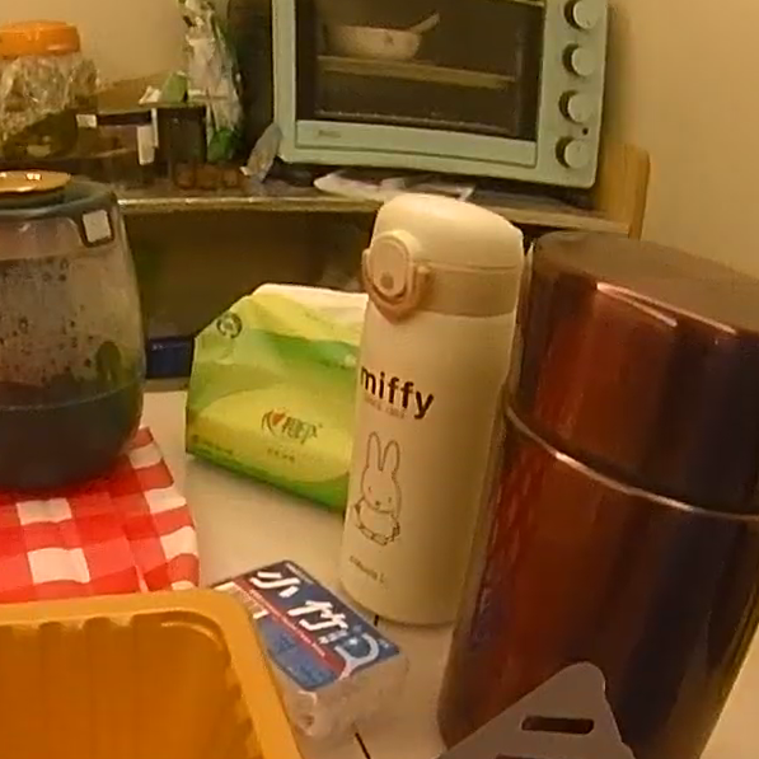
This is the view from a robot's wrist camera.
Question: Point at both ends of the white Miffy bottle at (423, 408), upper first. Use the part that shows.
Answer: (439, 196) and (394, 621)

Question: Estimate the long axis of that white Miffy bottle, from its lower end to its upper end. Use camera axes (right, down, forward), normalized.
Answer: (0.10, -0.94, -0.34)

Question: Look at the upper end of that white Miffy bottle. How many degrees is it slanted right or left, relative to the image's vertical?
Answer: 6 degrees right

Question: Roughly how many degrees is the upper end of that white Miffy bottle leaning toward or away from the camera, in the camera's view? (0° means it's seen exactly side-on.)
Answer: 22 degrees toward

